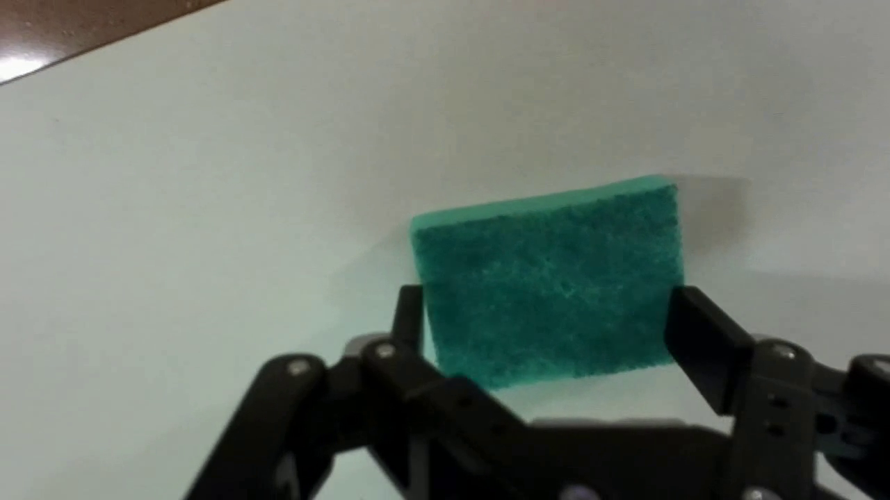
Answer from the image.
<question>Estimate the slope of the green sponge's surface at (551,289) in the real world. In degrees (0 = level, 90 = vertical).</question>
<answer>3°</answer>
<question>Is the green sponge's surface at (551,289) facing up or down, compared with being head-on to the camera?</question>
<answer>down</answer>
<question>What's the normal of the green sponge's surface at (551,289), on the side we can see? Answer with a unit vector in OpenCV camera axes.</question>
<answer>(0.01, 0.24, -0.97)</answer>
